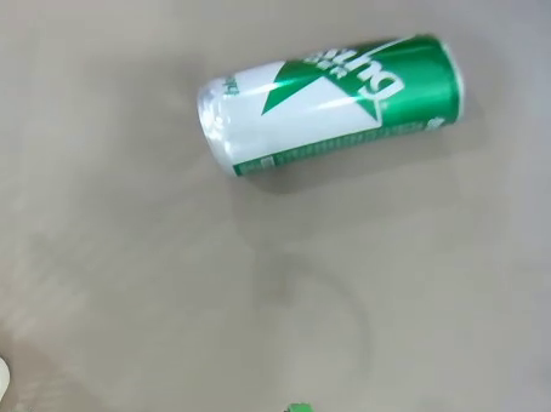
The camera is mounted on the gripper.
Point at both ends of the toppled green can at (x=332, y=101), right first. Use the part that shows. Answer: (x=460, y=75) and (x=205, y=137)
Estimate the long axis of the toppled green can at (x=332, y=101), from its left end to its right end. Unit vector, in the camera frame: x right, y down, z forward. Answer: [0.96, -0.26, -0.07]
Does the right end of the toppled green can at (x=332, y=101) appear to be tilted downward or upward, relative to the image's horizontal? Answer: Up.
